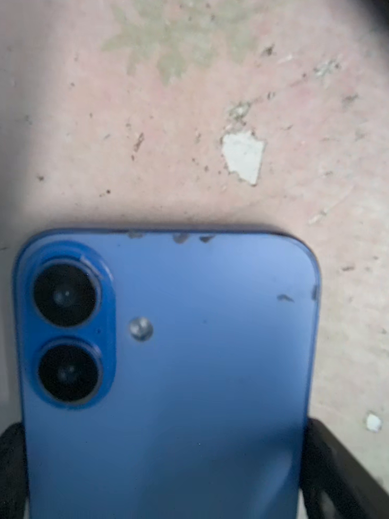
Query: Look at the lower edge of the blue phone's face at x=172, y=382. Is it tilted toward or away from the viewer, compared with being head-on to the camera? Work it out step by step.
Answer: Normal (right, down, forward): [0.11, 0.28, -0.95]
Result: Away
